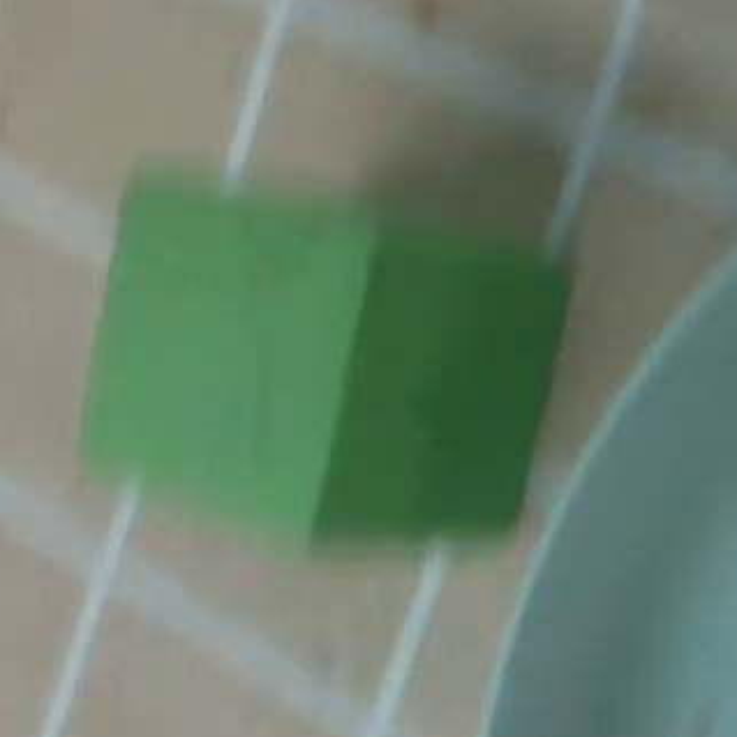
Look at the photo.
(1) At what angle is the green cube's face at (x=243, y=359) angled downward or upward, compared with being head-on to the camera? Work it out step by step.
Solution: Normal (right, down, forward): (-0.64, -0.05, -0.77)
Result: Up by 4°
